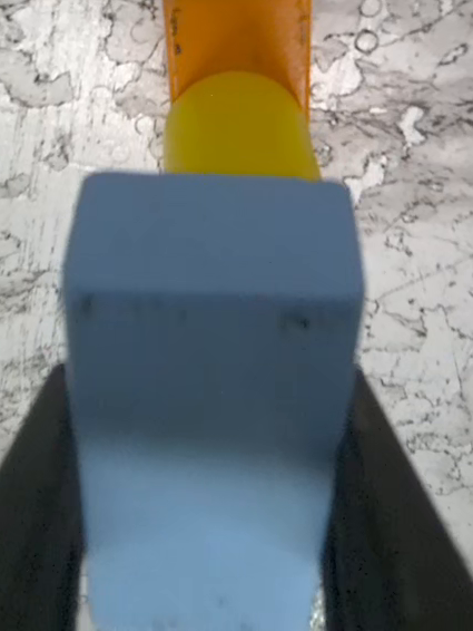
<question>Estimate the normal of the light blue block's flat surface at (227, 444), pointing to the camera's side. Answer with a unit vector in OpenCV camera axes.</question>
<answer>(0.01, 0.75, -0.66)</answer>
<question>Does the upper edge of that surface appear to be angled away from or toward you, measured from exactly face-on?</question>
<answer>Toward me</answer>
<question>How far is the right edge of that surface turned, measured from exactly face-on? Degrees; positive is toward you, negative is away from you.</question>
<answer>0</answer>
